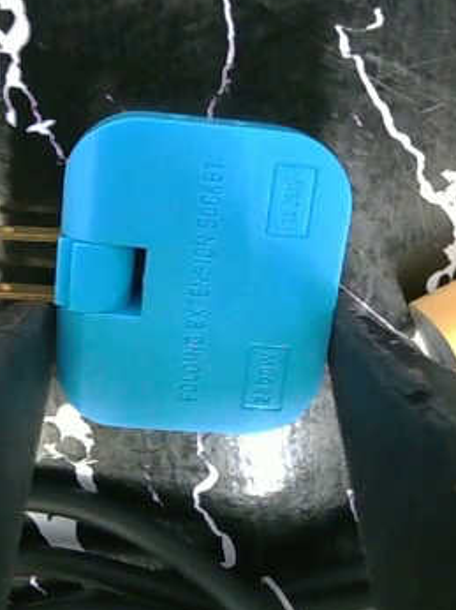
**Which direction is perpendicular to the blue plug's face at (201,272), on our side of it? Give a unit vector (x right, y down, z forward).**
(0.06, 0.33, -0.94)

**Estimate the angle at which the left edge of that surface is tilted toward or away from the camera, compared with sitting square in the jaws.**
toward the camera by 1°

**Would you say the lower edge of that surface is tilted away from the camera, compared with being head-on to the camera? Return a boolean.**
true

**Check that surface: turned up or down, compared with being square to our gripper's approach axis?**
up

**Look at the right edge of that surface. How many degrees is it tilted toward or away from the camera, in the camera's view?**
away from the camera by 2°

